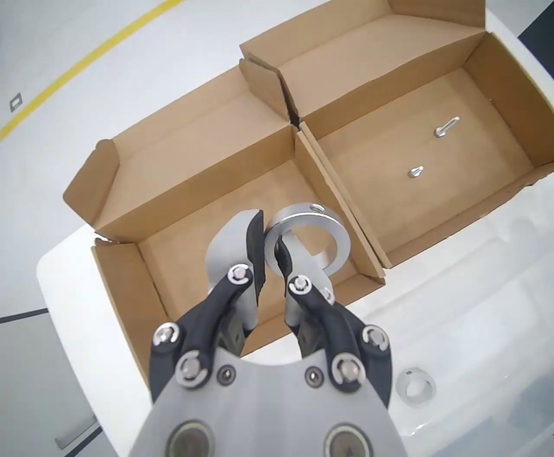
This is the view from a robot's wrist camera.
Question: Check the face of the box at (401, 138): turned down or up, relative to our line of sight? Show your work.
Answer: Normal (right, down, forward): [-0.08, -0.08, -0.99]
Result: Up.

